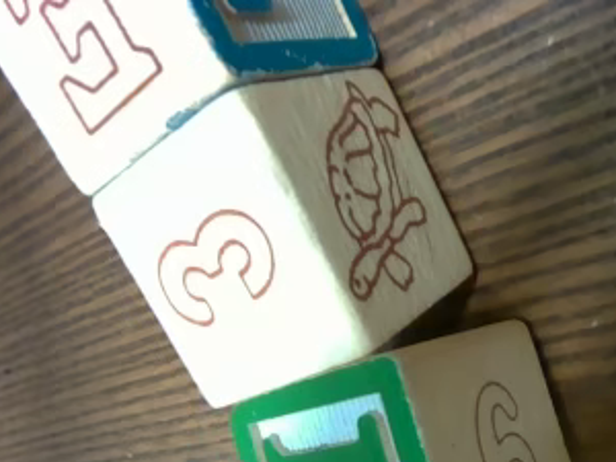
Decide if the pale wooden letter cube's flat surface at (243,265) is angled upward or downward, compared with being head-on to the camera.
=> Downward
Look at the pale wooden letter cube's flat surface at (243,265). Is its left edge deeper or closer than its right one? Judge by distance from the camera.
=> Deeper
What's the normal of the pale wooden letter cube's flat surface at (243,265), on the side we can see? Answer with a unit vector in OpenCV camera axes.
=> (-0.57, 0.22, -0.79)
